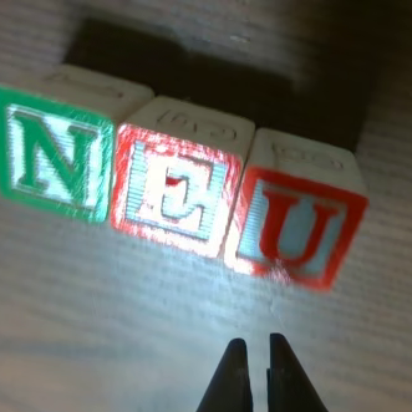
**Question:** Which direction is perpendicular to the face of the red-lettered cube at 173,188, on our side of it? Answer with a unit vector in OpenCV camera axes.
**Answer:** x=-0.19, y=0.43, z=-0.88

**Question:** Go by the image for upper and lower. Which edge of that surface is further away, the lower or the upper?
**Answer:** The lower edge

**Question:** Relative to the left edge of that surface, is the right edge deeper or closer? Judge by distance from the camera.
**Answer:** Closer

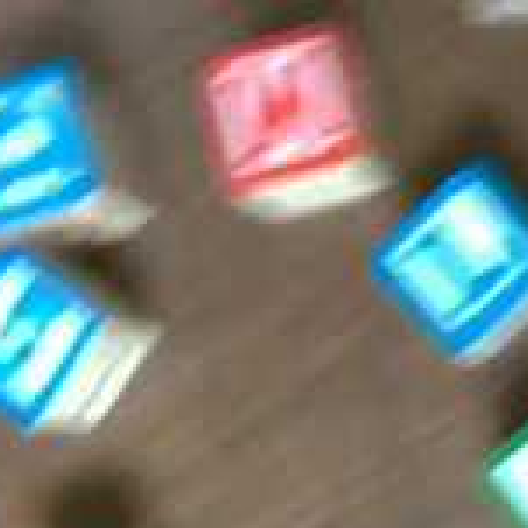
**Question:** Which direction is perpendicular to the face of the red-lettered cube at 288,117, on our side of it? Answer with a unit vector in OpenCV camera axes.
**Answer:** x=-0.34, y=-0.11, z=-0.94

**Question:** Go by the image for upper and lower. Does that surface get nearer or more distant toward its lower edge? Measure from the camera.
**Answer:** Nearer

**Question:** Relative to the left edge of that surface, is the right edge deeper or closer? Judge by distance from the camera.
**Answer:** Closer

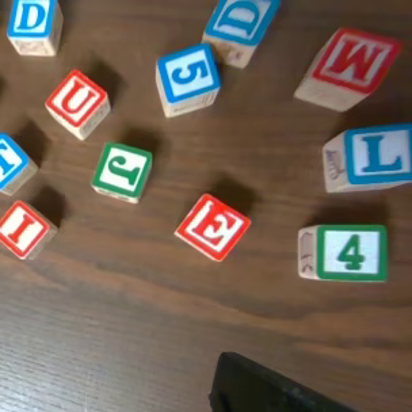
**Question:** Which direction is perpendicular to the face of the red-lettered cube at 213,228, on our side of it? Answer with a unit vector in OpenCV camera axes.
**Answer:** x=0.11, y=-0.10, z=-0.99

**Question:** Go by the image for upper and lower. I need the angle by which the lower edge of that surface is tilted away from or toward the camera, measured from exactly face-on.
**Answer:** Toward the camera by 3 degrees

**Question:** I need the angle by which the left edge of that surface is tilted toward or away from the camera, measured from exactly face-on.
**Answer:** Toward the camera by 7 degrees

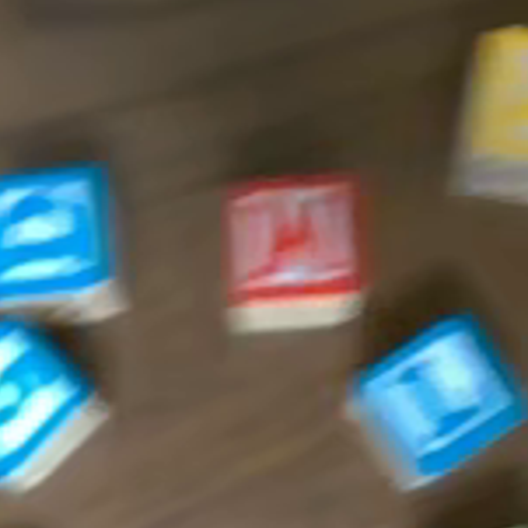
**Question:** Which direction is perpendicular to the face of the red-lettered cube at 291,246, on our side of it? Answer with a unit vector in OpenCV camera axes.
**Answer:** x=-0.04, y=-0.28, z=-0.96

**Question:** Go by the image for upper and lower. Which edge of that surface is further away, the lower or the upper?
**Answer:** The upper edge

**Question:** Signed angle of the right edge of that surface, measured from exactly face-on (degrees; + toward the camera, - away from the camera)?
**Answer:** 1

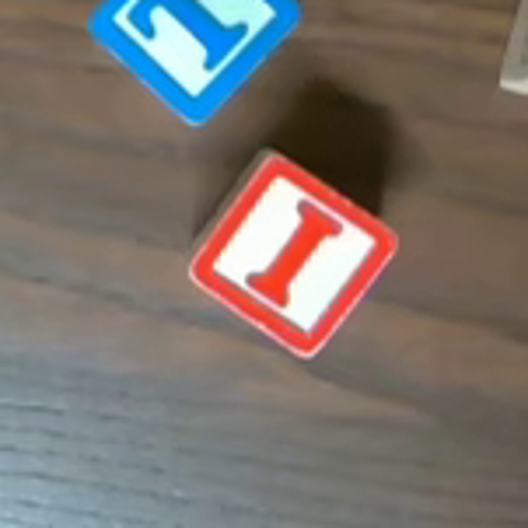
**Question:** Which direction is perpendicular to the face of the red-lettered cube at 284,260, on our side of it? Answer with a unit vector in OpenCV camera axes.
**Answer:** x=0.06, y=0.12, z=-0.99

